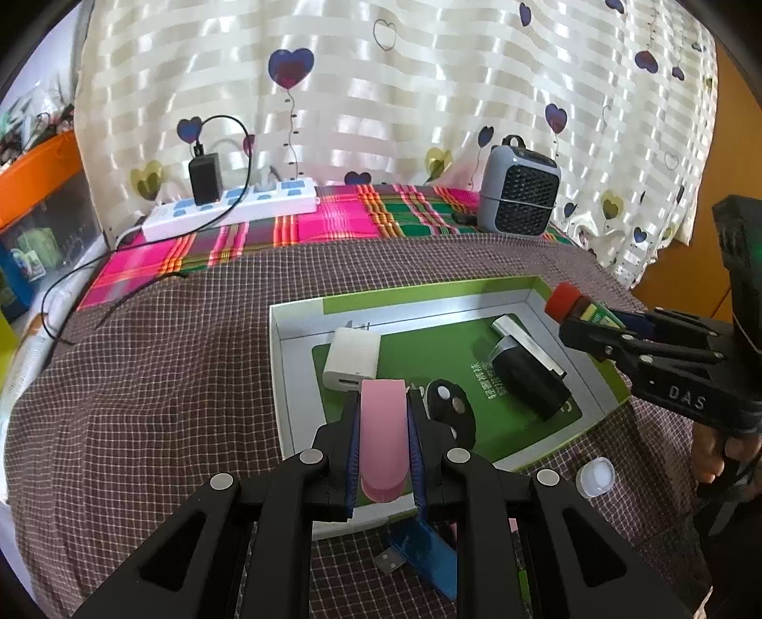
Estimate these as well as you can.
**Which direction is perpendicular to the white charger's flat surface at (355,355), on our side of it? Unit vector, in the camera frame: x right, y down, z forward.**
(0.13, -0.74, -0.66)

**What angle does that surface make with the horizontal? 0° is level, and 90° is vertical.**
2°

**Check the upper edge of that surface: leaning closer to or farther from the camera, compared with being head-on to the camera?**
farther from the camera

